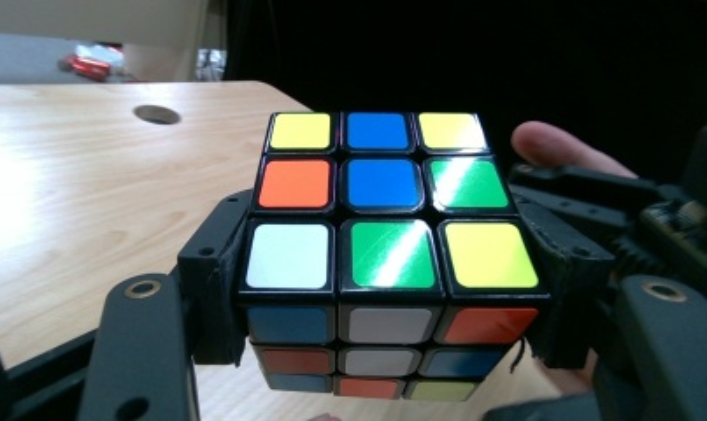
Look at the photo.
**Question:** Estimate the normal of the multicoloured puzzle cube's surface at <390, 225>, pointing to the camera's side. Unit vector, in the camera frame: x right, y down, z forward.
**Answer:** [0.00, -0.62, -0.79]

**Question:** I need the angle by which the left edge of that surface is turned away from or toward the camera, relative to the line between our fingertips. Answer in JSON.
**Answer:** {"direction": "away", "degrees": 2}

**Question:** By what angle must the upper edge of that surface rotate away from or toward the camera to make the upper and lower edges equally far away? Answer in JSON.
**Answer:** {"turn": "toward", "degrees": 36}

